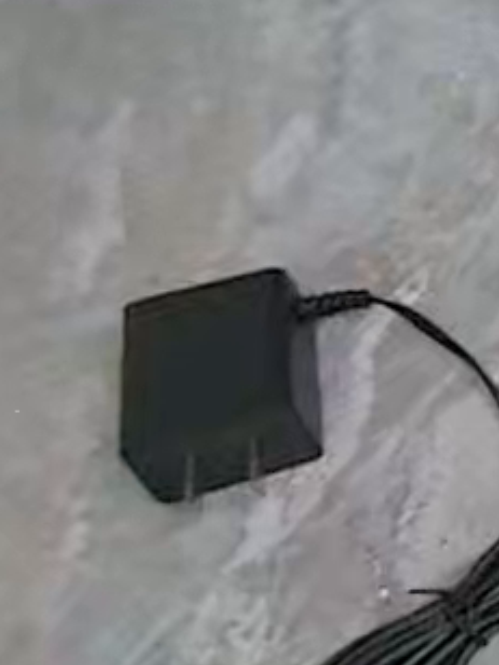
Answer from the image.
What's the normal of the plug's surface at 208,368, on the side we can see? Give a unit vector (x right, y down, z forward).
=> x=-0.36, y=-0.59, z=-0.72
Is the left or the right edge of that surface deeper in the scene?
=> the left edge
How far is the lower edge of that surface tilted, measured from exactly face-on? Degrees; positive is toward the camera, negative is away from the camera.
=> 39
